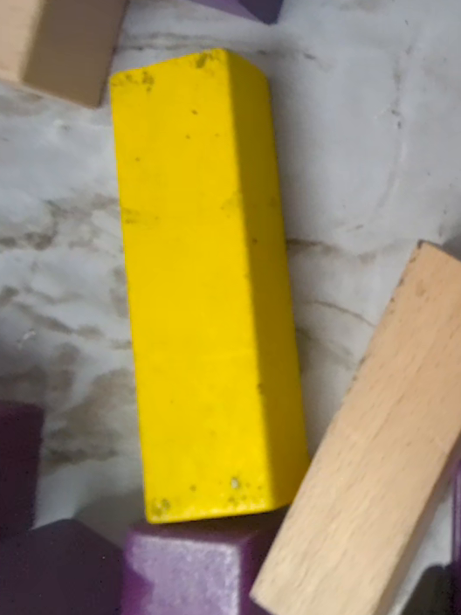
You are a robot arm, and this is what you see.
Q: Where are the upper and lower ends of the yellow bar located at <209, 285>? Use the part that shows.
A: <188, 47> and <230, 521>
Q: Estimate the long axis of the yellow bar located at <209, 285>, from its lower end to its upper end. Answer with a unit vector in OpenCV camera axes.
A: (-0.10, -0.99, 0.07)
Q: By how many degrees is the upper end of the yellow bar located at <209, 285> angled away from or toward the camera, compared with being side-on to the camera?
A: Away by 6 degrees.
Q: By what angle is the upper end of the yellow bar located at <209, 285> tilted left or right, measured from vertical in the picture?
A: Left by 5 degrees.
